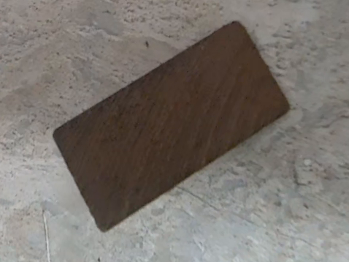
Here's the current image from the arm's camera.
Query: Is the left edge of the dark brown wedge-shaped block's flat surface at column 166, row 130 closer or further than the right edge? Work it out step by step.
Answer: Normal (right, down, forward): (-0.17, 0.18, -0.97)
Result: Further.
